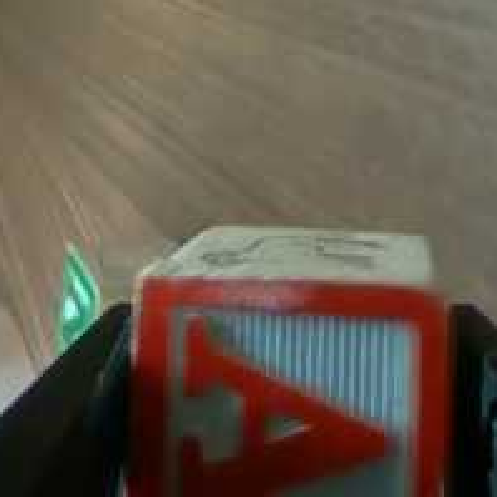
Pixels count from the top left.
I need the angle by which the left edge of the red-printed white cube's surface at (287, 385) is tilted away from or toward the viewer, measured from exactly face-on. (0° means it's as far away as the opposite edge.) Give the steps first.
Normal (right, down, forward): [-0.16, 0.17, -0.97]
Result: Away by 7°.
